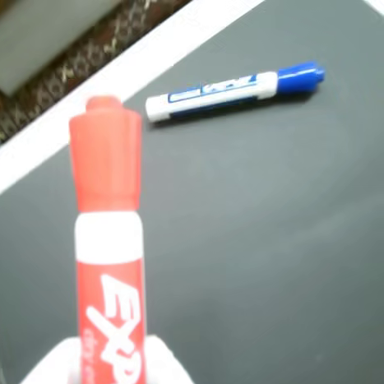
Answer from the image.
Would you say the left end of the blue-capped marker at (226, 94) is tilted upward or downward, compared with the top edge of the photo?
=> down
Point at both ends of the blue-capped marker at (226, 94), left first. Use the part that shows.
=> (146, 111) and (324, 73)
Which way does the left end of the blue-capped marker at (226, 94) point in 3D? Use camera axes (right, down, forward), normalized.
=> (-0.97, 0.06, 0.25)
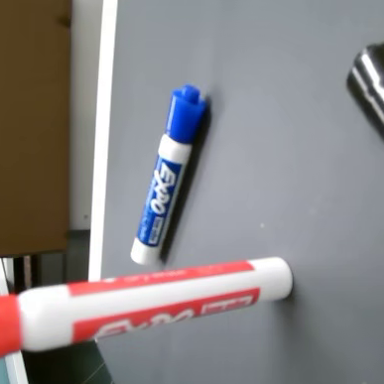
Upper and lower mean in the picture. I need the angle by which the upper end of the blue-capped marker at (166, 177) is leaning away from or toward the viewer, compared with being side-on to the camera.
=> toward by 33 degrees
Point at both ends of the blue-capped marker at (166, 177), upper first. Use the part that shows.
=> (191, 85) and (143, 264)
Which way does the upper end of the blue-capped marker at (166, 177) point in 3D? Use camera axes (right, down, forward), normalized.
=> (0.27, -0.81, -0.52)
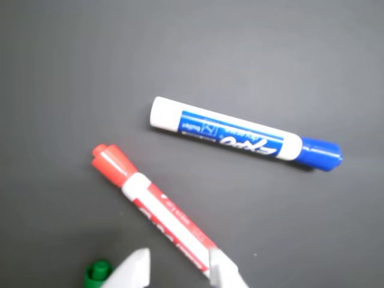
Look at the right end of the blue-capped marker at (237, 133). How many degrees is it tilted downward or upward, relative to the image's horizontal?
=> down by 15 degrees
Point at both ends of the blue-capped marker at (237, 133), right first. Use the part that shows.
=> (341, 161) and (151, 110)
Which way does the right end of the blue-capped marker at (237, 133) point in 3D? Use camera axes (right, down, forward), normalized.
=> (0.97, 0.25, 0.02)
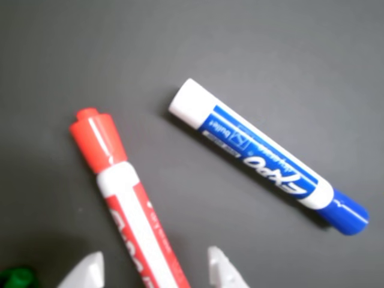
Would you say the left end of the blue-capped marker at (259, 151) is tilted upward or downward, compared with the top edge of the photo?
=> up
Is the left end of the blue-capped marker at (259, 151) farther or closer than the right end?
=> closer
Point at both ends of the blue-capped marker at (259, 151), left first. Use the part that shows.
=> (178, 92) and (363, 228)
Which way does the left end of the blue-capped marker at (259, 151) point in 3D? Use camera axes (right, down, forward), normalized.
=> (-0.81, -0.57, -0.10)
